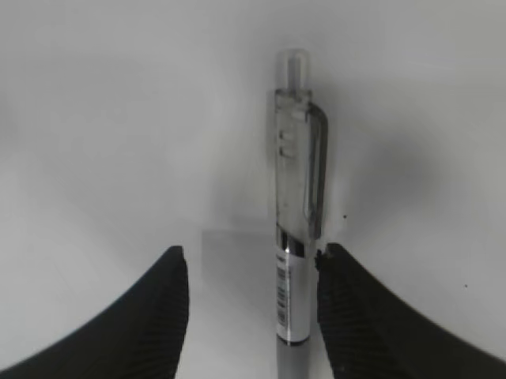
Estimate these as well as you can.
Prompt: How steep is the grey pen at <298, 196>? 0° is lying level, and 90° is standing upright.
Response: 2°

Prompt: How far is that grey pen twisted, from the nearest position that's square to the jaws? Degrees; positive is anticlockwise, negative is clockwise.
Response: 0

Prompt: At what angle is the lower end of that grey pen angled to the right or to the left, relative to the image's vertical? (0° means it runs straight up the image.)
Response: 2° left

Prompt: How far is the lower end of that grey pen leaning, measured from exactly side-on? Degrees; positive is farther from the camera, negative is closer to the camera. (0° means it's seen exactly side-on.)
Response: 21

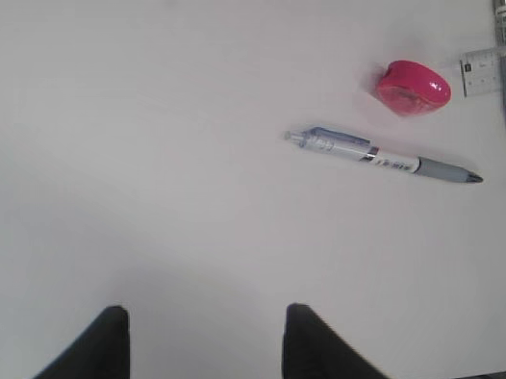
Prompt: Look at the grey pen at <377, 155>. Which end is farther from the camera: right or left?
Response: right

